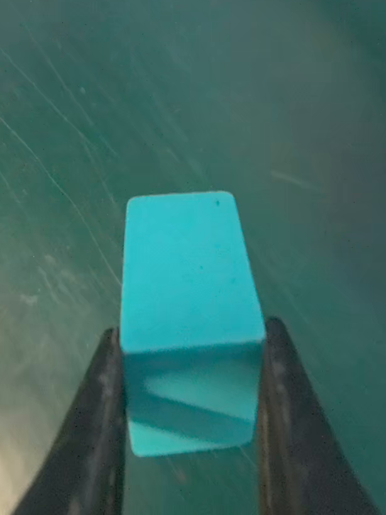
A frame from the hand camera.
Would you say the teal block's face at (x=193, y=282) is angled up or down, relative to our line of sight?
up

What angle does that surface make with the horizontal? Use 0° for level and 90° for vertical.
43°

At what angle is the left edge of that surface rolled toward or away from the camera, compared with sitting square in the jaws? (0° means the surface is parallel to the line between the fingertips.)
4° away

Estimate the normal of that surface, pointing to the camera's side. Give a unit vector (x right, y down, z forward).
[-0.03, -0.64, -0.77]

